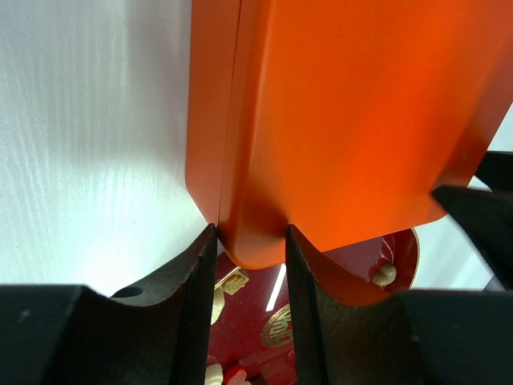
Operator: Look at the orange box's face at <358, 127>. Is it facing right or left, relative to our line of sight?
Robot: Right
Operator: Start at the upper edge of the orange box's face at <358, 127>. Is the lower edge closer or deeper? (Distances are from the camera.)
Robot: Deeper
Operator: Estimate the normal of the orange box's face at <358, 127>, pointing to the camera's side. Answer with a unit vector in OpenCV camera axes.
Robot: x=0.47, y=0.51, z=-0.72
